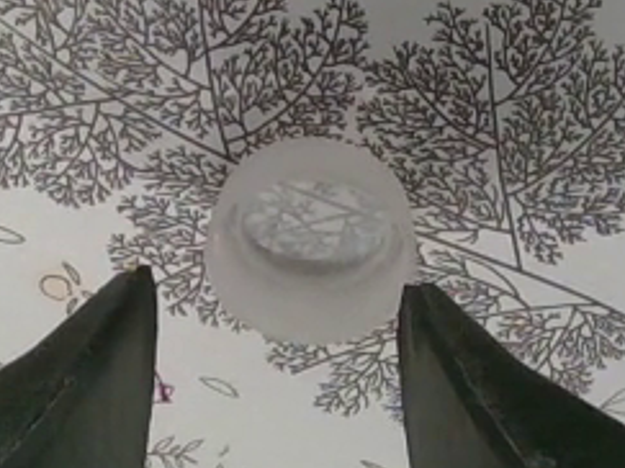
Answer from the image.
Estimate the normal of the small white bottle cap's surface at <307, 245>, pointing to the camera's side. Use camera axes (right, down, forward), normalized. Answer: (-0.05, 0.54, -0.84)
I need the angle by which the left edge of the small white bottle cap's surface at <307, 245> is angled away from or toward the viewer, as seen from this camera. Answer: 4° away.
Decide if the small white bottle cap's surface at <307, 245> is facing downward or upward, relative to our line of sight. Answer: Down.
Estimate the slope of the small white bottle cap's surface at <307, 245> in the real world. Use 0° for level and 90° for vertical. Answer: 3°.
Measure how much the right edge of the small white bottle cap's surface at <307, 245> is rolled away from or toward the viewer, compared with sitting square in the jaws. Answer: 4° toward.
